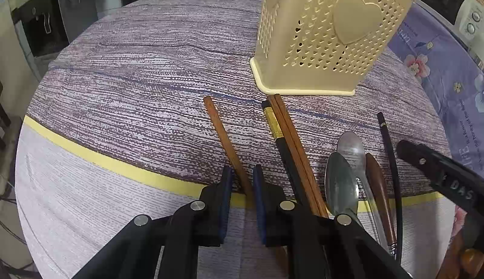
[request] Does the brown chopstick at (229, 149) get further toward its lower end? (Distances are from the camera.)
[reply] No.
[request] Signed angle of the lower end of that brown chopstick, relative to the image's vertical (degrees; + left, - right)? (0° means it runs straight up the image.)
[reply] -25
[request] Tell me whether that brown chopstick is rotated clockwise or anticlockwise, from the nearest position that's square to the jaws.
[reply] Anticlockwise.
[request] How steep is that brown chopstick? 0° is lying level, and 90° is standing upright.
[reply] 1°.
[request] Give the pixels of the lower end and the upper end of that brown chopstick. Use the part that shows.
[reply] (255, 201) and (205, 96)
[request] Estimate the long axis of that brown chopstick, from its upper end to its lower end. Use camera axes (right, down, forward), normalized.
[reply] (0.42, 0.81, -0.40)
